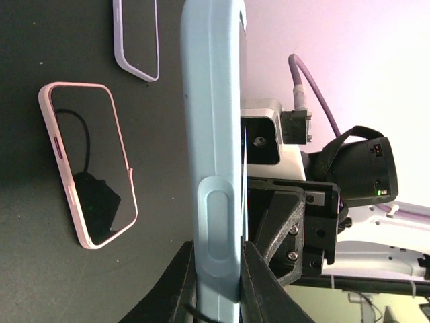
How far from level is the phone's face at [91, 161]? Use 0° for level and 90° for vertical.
1°
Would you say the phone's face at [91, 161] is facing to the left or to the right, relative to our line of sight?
right
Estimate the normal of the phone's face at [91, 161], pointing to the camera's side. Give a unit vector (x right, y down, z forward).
(0.93, -0.07, -0.36)
